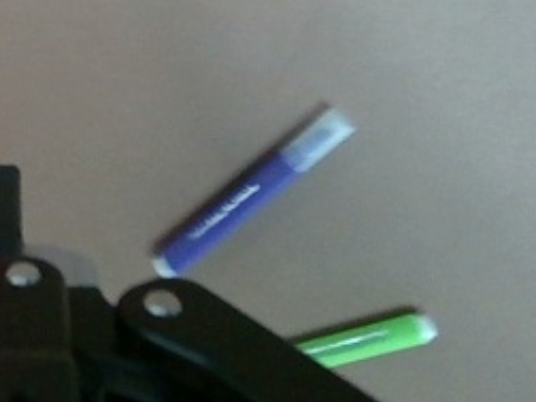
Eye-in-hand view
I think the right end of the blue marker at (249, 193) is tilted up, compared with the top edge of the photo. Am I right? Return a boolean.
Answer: true
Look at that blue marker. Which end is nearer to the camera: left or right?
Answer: right
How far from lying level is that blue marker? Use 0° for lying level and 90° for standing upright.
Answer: 1°
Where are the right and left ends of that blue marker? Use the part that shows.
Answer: (345, 117) and (154, 268)
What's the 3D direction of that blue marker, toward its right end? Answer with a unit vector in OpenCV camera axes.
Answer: [0.75, -0.60, -0.27]
